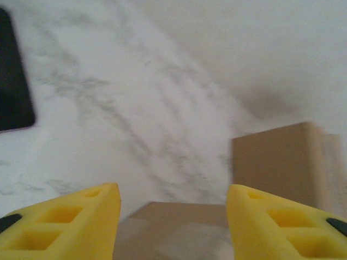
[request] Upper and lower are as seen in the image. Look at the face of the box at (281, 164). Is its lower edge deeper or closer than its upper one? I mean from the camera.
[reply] Closer.
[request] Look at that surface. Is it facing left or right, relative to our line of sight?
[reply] Left.
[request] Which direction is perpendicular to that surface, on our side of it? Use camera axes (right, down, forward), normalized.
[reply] (-0.81, -0.25, -0.53)
